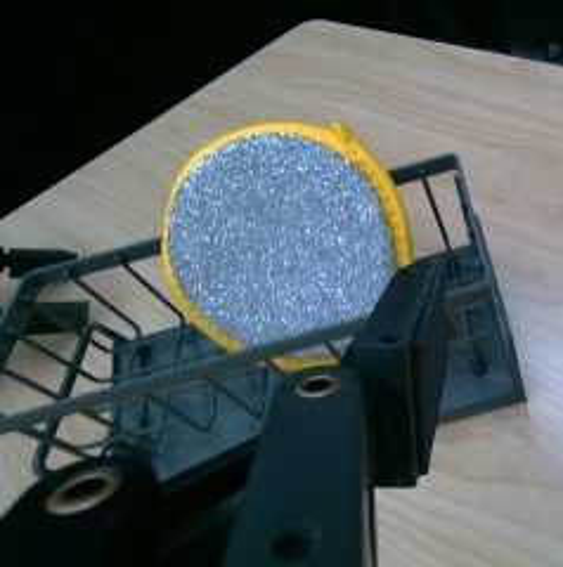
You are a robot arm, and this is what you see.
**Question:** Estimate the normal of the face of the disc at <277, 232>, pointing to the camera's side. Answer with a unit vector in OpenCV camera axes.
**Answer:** (-0.36, 0.16, -0.92)

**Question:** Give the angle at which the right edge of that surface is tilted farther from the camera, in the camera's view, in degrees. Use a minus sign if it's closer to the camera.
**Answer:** -21

